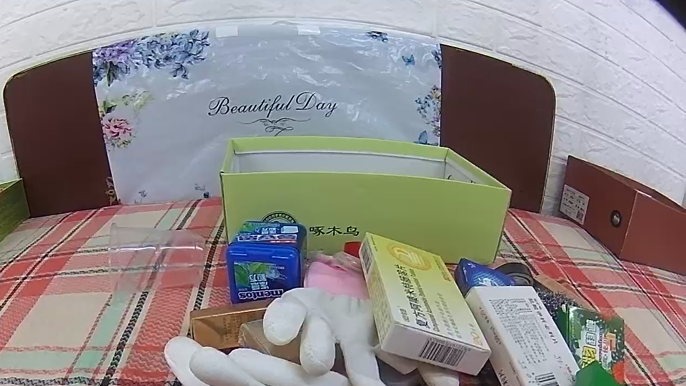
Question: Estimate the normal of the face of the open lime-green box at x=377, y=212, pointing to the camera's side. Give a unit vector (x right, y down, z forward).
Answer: [0.19, 0.34, -0.92]

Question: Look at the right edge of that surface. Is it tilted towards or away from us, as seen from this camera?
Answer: away

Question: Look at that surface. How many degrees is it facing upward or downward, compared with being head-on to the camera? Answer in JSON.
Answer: {"direction": "down", "degrees": 24}

